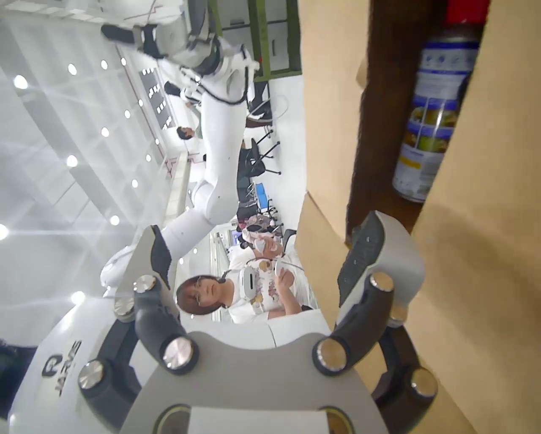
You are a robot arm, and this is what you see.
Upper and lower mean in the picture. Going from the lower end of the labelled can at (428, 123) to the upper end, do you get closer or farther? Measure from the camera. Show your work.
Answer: Ends: upper (450, 29); lower (405, 199)
Axis, lower to upper (right, down, forward): (-0.19, -0.70, -0.69)
Result: Closer
